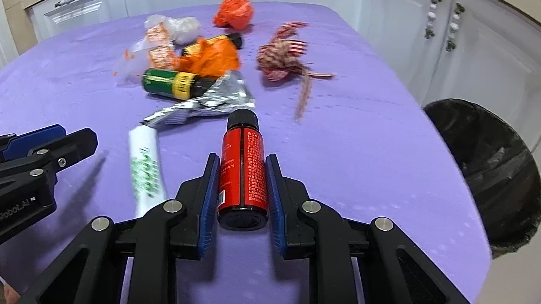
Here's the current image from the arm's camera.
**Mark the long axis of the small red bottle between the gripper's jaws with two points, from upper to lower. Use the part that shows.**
column 242, row 109 and column 242, row 231

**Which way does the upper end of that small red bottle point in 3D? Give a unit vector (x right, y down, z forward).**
x=-0.08, y=-0.76, z=0.65

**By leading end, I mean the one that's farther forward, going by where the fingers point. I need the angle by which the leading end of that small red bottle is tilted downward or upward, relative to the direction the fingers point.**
23° up

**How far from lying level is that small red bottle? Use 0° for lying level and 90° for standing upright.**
0°

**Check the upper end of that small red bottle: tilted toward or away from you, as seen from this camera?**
Away

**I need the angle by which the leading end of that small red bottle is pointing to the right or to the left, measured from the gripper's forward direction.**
0°

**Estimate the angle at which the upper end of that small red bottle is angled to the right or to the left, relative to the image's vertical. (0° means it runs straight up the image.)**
0°

